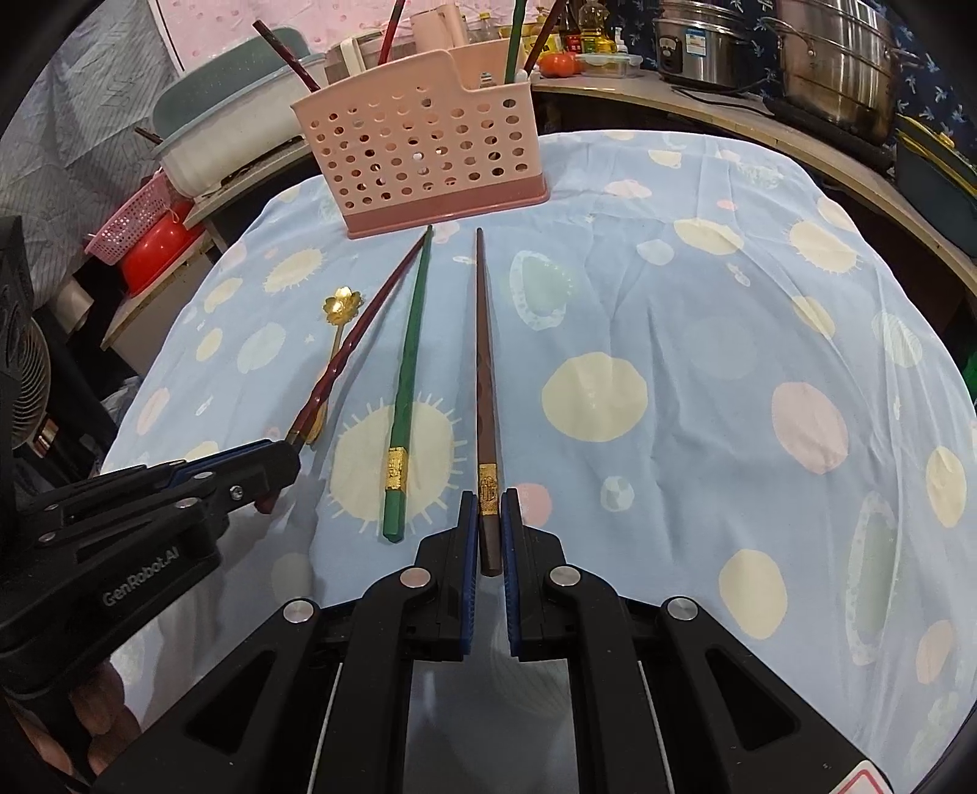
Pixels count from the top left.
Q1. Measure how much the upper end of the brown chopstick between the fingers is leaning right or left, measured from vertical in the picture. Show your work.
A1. Ends: upper (480, 228); lower (492, 576)
Result: Left by 2 deg.

